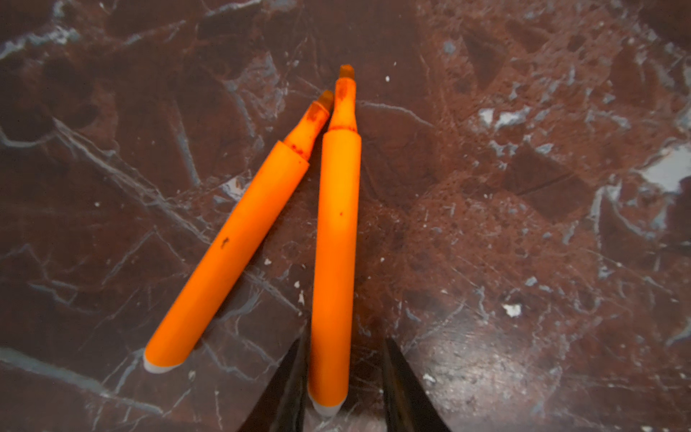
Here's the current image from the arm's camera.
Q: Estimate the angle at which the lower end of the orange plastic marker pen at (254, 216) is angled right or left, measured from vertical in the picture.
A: left by 33 deg
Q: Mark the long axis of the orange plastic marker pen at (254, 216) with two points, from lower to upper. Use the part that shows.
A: (154, 373) and (332, 93)
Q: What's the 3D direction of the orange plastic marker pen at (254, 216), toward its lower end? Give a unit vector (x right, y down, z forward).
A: x=-0.57, y=0.82, z=0.02
